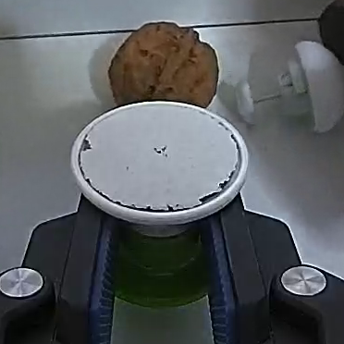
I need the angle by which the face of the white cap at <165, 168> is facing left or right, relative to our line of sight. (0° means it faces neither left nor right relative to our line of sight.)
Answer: 2 degrees right.
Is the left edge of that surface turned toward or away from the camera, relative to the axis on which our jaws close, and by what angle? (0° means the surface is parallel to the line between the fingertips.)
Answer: 0 degrees.
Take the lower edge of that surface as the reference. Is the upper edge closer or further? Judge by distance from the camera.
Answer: Further.
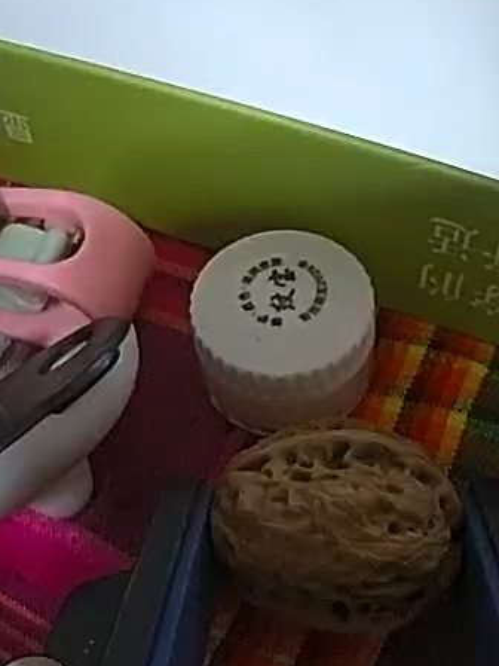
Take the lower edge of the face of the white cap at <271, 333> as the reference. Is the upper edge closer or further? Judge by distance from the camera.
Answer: Further.
